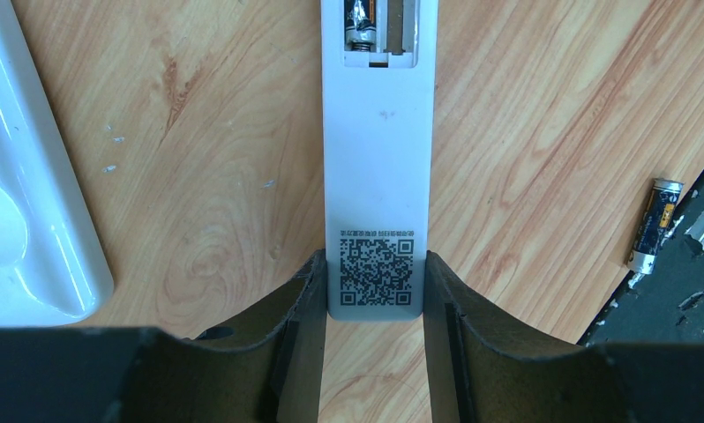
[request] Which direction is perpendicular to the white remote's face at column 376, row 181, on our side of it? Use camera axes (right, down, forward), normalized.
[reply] x=0.00, y=0.22, z=-0.97
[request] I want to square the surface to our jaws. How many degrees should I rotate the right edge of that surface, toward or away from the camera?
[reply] Turn it 4 degrees toward the camera
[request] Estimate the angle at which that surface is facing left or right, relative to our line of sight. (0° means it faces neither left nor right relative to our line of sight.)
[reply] 4 degrees right
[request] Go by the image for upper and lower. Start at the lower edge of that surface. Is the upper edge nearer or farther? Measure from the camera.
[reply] Nearer
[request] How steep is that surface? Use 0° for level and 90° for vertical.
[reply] 4 degrees
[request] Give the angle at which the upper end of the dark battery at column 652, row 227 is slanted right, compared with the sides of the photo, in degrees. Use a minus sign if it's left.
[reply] 19
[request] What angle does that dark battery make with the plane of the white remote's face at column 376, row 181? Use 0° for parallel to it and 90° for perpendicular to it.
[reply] 0 degrees
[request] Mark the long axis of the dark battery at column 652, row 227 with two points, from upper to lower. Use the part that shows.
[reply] column 669, row 180 and column 637, row 272
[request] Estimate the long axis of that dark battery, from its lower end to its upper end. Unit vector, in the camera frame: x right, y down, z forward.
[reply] x=0.15, y=-0.96, z=-0.23
